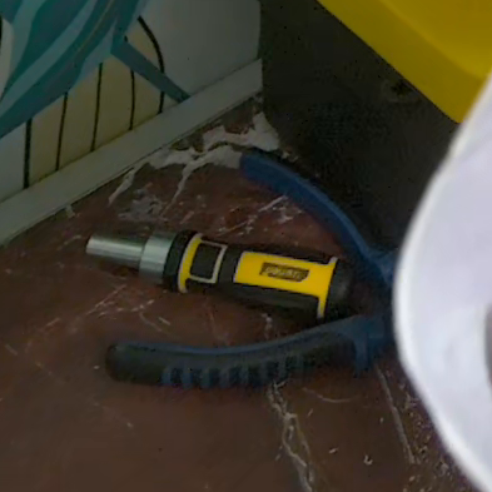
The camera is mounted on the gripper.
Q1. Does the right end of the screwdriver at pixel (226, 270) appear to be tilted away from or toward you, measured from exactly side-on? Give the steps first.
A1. Ends: right (353, 298); left (87, 241)
Axis, left to right (right, down, forward): x=0.93, y=0.24, z=-0.28
Result: toward

